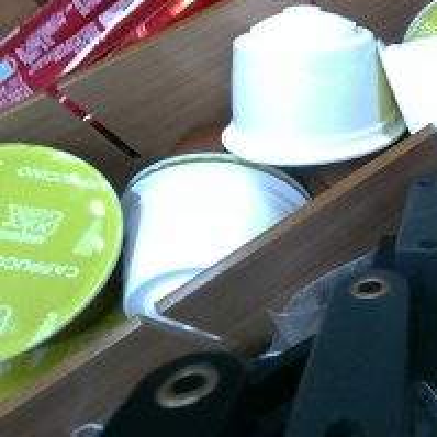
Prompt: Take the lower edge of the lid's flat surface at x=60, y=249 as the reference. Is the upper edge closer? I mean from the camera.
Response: no

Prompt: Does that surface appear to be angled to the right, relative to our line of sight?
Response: no

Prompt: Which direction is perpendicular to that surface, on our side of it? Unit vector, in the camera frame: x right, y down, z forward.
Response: (-0.14, -0.36, -0.92)

